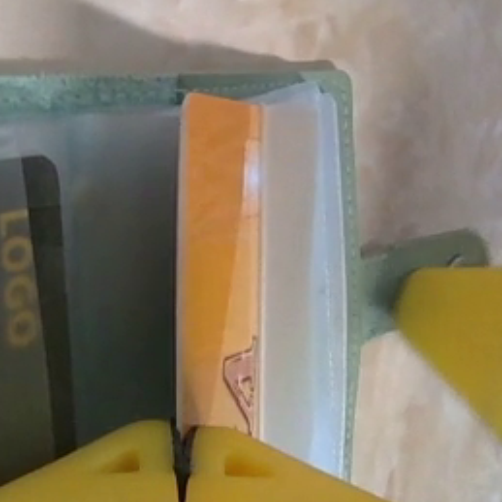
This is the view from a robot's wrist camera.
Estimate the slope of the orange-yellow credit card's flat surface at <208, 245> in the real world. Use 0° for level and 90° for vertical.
15°
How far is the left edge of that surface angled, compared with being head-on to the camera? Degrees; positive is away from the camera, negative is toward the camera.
-41
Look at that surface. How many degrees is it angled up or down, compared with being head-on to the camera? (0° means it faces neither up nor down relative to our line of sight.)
up by 3°
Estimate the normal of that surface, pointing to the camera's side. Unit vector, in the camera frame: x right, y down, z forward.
x=0.70, y=-0.04, z=-0.71
